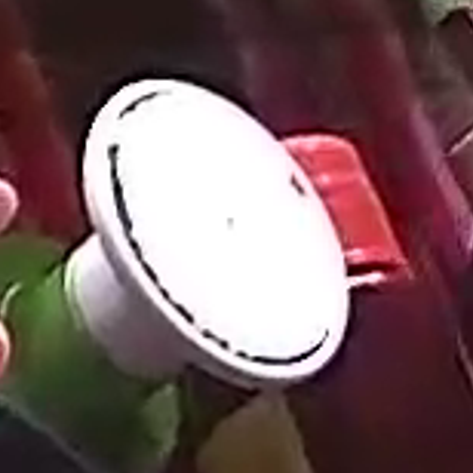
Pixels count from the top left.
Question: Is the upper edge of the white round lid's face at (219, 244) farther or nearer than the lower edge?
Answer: Farther.

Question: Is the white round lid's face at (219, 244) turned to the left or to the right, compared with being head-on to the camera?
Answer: To the right.

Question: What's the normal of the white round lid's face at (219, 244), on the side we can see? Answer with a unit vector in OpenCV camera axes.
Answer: (0.63, -0.52, -0.58)

